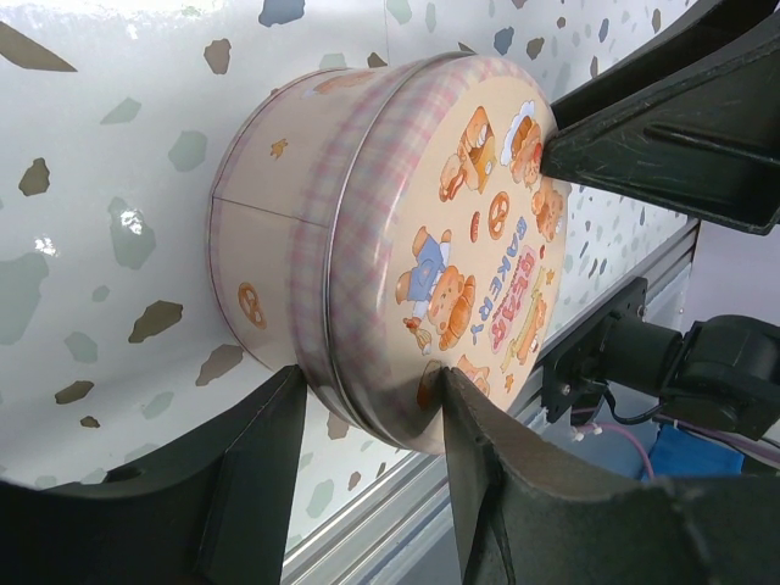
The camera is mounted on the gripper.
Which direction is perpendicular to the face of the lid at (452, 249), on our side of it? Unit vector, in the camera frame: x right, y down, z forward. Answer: (0.75, 0.20, -0.63)
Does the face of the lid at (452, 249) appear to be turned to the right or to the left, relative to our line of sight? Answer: Right.
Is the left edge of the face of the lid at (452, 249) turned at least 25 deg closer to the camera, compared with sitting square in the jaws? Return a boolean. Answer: True
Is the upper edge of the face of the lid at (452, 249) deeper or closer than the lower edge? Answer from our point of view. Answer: Closer.
